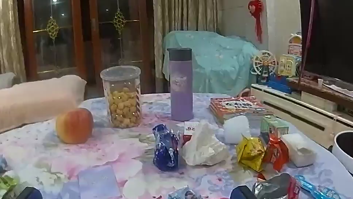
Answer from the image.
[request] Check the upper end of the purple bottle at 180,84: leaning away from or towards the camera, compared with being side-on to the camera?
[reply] Towards the camera.
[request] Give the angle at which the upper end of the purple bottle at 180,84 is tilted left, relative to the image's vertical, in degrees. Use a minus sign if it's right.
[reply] 0
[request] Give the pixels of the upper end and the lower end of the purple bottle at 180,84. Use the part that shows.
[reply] 180,48 and 180,121
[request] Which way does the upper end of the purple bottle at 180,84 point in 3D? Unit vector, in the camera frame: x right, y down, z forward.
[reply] [0.00, -0.97, -0.24]
